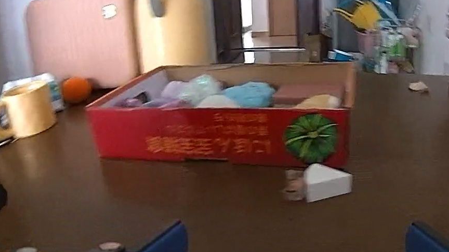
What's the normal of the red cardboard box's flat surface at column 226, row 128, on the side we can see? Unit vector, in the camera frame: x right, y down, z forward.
(-0.30, 0.42, -0.86)
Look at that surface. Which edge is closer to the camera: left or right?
the right edge
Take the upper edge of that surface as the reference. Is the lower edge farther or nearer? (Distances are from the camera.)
farther
